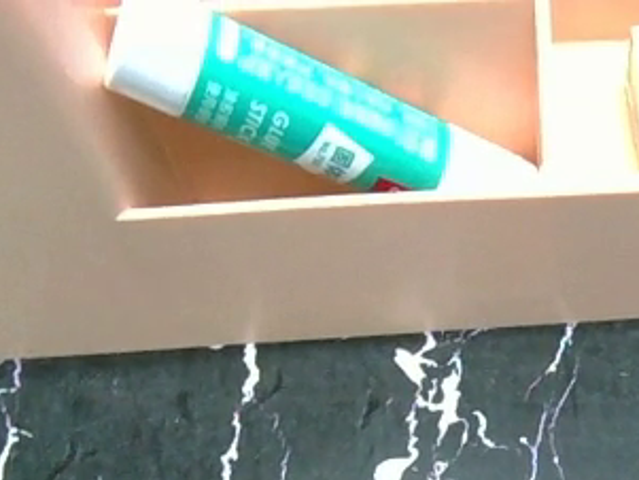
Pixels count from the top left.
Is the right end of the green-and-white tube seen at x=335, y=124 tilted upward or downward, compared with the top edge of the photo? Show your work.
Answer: Ends: right x=531, y=188; left x=109, y=50
Result: Down.
